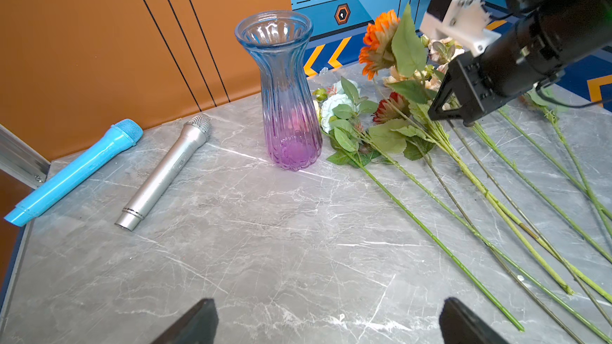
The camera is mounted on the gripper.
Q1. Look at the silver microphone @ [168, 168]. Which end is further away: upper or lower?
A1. the upper end

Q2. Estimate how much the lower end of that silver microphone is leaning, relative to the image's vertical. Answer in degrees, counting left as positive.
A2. 37

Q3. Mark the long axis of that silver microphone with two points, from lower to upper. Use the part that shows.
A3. [123, 228] and [207, 117]

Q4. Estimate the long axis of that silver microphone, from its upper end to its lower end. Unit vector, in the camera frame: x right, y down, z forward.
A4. (-0.32, 0.79, -0.52)

